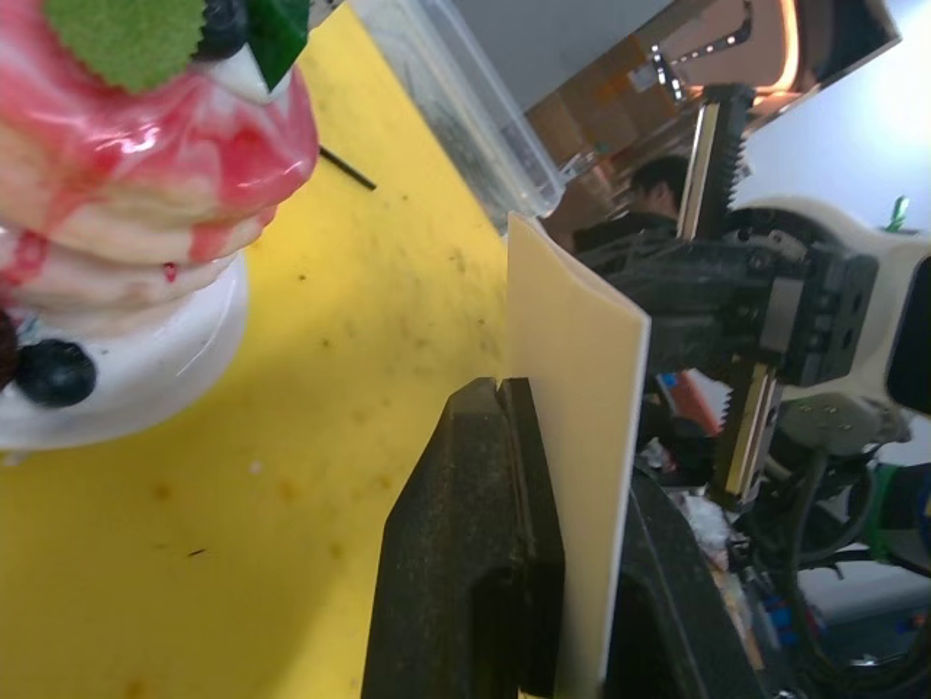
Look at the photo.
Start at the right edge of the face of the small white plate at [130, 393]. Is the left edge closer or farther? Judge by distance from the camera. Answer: Closer
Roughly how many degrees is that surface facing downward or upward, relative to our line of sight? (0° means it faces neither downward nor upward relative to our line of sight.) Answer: Up by 19 deg
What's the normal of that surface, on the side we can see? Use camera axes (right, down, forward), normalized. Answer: x=0.85, y=-0.33, z=-0.42
